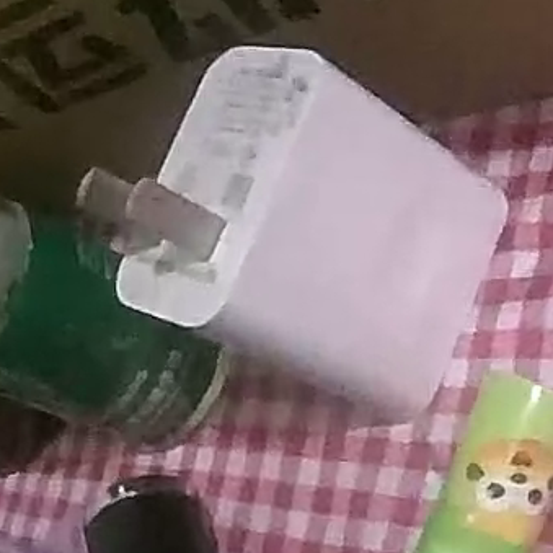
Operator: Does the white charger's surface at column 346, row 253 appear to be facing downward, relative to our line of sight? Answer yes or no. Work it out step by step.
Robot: Normal (right, down, forward): x=0.61, y=0.17, z=-0.77
Result: Yes.
